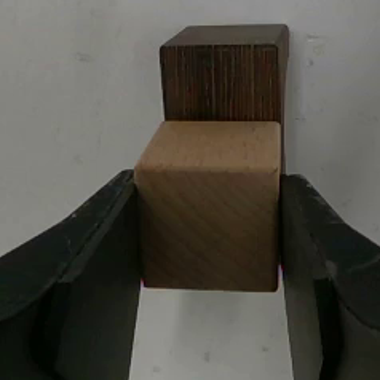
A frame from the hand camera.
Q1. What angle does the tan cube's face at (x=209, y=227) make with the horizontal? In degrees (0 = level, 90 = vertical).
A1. 3°

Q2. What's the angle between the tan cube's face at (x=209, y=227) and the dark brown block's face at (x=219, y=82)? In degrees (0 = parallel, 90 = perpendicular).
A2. 3°

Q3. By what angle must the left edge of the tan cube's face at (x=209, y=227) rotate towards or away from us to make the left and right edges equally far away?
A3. turn it towards us by 12°

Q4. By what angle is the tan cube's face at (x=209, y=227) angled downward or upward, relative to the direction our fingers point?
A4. up by 36°

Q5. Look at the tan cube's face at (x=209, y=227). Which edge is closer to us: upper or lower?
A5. upper

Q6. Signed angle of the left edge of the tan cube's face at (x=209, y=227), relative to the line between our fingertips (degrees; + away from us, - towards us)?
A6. 9

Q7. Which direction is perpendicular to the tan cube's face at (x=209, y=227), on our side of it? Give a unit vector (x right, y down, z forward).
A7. x=-0.21, y=0.37, z=-0.90

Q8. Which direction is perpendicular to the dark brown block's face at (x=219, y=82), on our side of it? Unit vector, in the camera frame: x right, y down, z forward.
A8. x=-0.22, y=0.41, z=-0.88

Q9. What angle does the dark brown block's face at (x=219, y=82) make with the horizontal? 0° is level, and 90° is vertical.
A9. 1°

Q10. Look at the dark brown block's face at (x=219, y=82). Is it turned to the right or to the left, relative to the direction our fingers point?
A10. left

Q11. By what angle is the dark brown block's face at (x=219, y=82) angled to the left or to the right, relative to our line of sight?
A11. left by 11°

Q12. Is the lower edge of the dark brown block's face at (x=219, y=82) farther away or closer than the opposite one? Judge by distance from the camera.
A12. farther away

